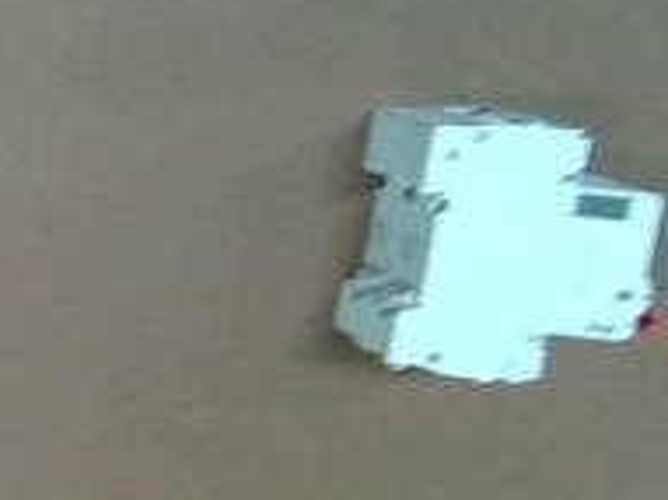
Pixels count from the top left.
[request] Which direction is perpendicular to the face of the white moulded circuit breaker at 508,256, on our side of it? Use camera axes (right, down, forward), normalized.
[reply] x=0.40, y=0.24, z=-0.88
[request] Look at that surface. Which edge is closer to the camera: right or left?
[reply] The left edge.
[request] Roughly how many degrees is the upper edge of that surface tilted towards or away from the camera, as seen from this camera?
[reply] 16° towards the camera.
